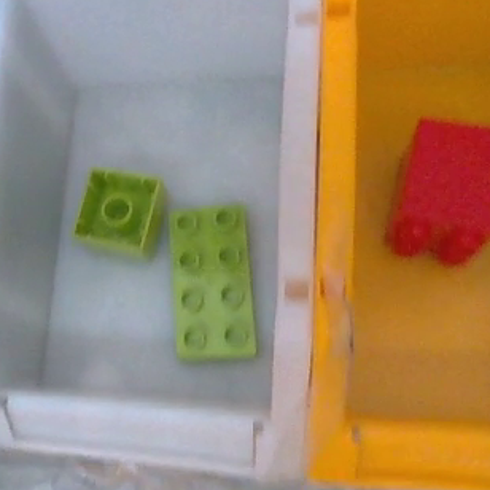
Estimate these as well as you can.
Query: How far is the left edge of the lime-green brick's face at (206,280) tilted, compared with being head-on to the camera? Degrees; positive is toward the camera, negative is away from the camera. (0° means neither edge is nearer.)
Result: -7
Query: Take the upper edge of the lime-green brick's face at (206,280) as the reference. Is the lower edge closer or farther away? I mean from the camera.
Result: closer
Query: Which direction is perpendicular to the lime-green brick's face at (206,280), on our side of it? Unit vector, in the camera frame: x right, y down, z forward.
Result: x=-0.06, y=-0.27, z=-0.96
